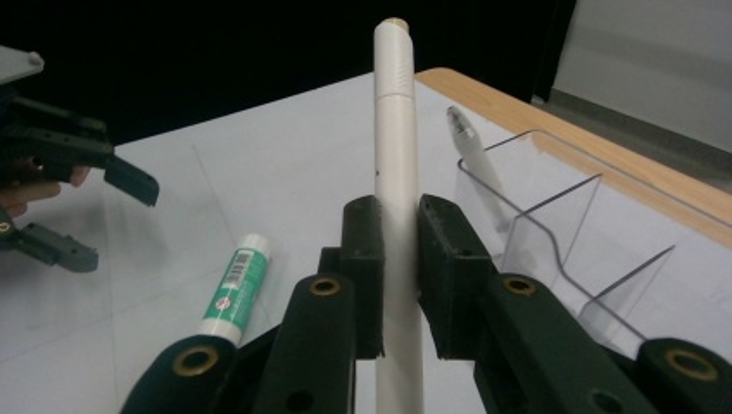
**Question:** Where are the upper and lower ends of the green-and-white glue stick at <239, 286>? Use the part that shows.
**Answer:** <260, 236> and <216, 340>

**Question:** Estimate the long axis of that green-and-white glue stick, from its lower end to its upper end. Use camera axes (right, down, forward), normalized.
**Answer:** (0.09, -0.65, 0.76)

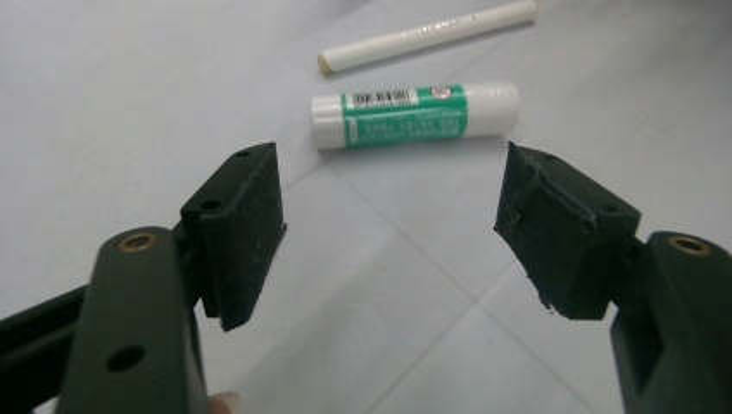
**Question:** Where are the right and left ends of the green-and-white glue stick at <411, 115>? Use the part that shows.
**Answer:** <518, 106> and <311, 124>

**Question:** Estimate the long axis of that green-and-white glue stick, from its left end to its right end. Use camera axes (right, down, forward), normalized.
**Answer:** (0.99, -0.10, 0.05)

